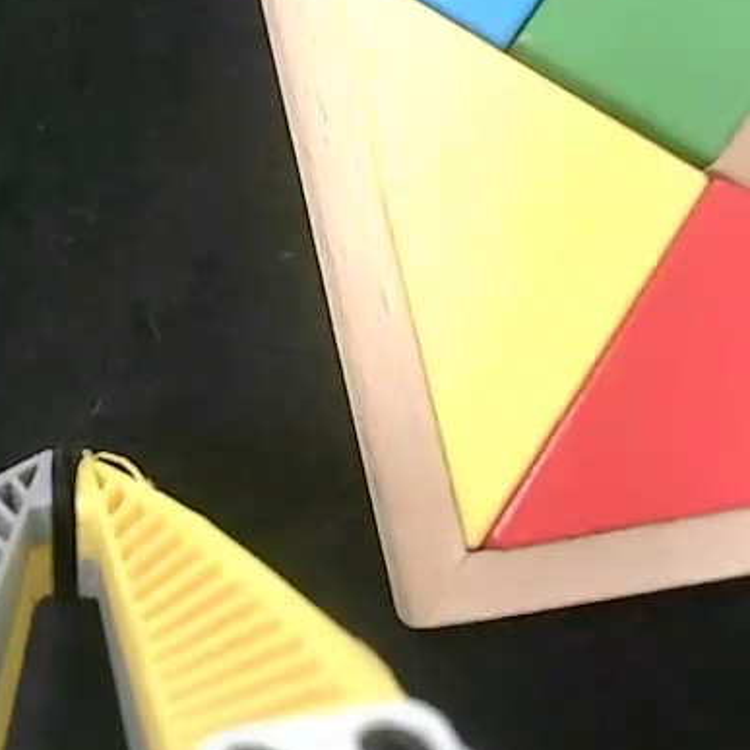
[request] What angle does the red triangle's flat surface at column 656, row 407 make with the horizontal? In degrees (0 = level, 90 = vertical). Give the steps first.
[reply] Normal (right, down, forward): [0.22, -0.06, -0.97]
Up: [0.22, -0.08, -0.97]
Result: 1°
